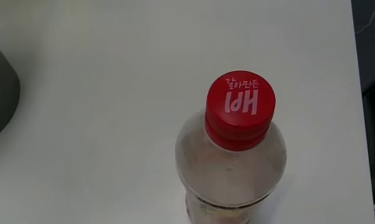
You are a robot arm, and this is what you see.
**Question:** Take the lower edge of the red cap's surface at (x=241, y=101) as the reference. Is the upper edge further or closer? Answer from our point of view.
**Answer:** Further

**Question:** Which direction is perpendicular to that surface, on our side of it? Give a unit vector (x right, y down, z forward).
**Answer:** (-0.12, -0.45, -0.88)

